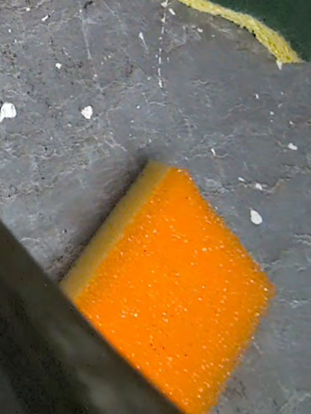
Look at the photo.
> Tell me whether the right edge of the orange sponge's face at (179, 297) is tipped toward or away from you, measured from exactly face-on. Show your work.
Normal (right, down, forward): (0.70, -0.02, -0.72)
Result: away
